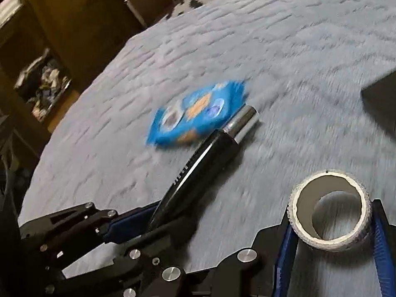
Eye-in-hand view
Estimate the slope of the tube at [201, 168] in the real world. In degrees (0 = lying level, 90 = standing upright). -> 2 deg
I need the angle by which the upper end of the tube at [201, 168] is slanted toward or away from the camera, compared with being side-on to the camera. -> 6 deg away
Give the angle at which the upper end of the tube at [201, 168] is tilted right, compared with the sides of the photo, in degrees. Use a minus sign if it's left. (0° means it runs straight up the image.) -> 40
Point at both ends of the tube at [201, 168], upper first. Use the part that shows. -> [254, 109] and [153, 231]
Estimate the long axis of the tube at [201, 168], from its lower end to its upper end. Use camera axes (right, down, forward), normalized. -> [0.67, -0.73, 0.14]
